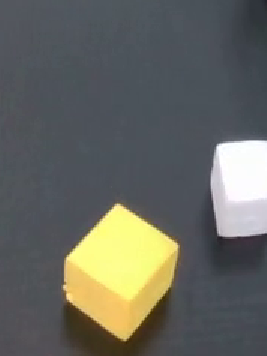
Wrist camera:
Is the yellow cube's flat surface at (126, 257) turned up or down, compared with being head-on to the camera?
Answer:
Up.
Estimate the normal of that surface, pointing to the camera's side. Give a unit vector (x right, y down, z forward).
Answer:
[0.07, -0.57, -0.82]
